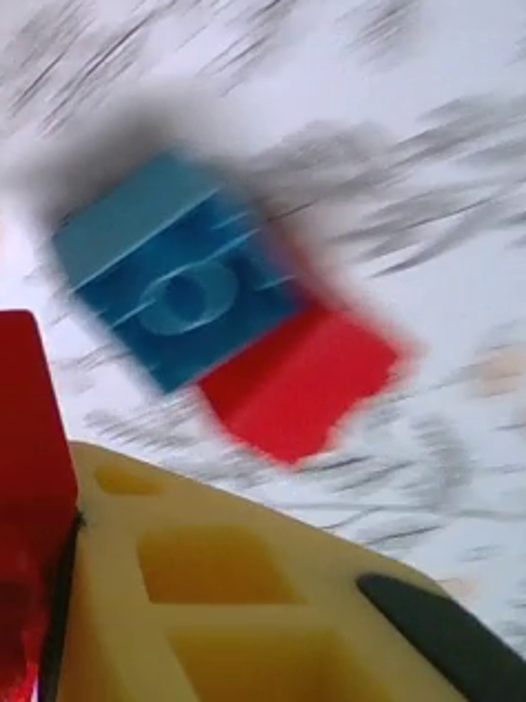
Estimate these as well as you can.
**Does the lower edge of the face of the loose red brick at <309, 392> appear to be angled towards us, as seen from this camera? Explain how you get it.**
Normal (right, down, forward): (0.39, 0.57, -0.72)
Result: No

